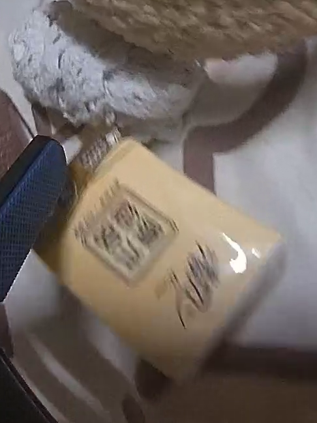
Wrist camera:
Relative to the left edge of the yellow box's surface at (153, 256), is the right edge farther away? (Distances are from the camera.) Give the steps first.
Normal (right, down, forward): x=-0.30, y=-0.21, z=-0.93
Result: nope
